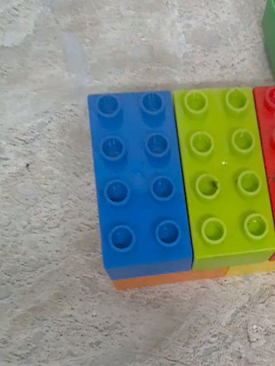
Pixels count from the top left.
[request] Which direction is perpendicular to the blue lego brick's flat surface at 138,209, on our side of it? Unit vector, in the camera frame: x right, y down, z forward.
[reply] x=-0.04, y=-0.39, z=-0.92
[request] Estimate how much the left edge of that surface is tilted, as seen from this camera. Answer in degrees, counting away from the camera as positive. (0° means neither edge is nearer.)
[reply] 2
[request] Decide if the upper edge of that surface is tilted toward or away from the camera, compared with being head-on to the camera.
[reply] Away
